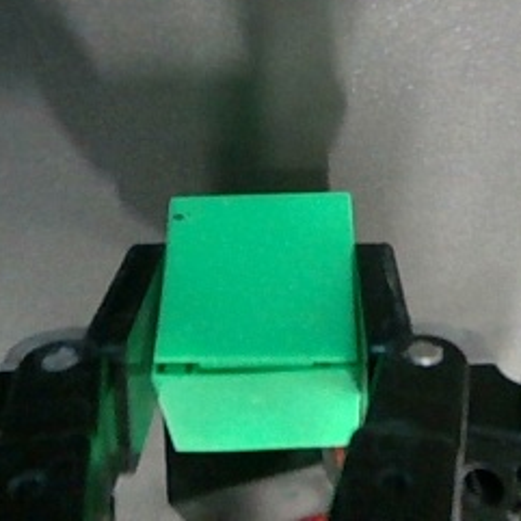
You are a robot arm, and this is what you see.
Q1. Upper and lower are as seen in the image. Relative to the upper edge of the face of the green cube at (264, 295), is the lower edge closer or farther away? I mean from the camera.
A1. closer

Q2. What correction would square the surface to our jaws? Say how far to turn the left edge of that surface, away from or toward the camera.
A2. turn it away from the camera by 1°

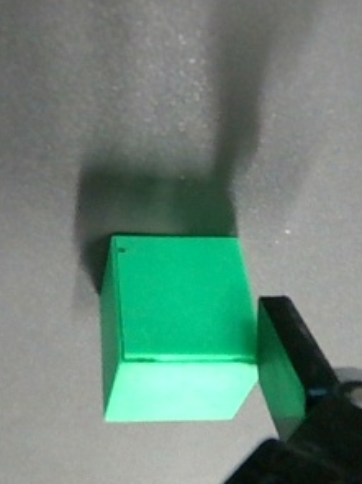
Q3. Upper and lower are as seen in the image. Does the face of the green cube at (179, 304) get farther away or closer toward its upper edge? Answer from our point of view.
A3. farther away

